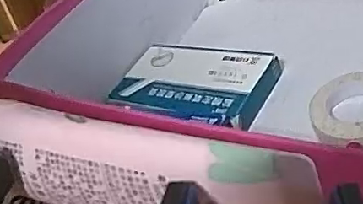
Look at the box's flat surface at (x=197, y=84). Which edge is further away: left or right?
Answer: left
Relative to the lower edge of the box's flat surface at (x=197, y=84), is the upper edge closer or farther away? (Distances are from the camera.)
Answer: farther away
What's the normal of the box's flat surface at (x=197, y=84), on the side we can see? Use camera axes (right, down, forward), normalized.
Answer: x=-0.35, y=-0.72, z=-0.60
